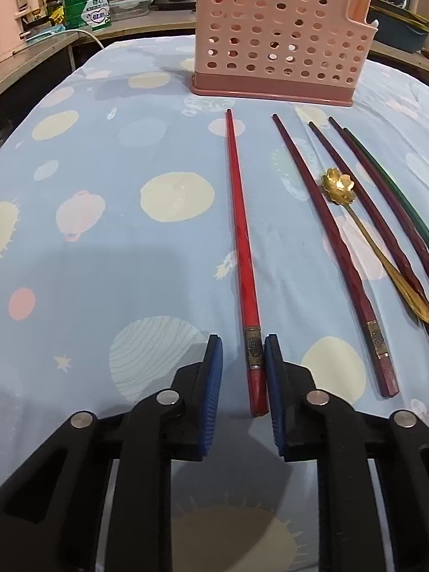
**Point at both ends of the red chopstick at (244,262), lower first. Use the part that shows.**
(260,416) and (228,109)

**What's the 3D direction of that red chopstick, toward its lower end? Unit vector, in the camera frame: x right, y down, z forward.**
[0.04, 0.89, -0.46]

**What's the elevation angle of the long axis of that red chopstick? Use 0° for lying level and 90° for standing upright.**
0 degrees

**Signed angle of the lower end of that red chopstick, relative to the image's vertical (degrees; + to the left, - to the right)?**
-6

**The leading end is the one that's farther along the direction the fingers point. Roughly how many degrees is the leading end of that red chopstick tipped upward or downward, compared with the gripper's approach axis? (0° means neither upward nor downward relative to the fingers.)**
44 degrees upward

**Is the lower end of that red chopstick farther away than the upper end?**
no

